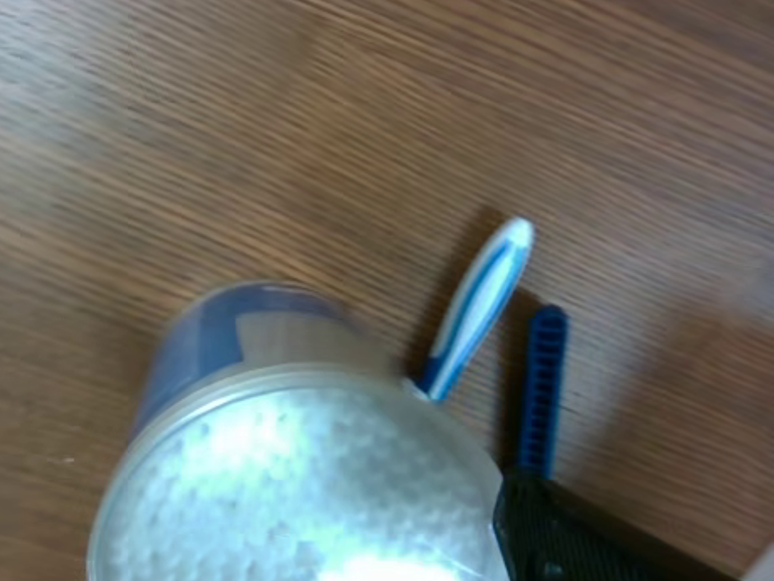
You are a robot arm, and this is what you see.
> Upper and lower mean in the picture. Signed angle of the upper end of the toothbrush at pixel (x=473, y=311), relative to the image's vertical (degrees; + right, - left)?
29
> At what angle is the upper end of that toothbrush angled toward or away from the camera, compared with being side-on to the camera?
6° toward the camera.
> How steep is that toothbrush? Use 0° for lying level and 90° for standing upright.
1°.
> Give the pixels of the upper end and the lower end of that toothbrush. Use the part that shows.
(x=523, y=220) and (x=425, y=398)
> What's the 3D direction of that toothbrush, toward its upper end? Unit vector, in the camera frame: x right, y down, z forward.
x=0.44, y=-0.89, z=-0.13
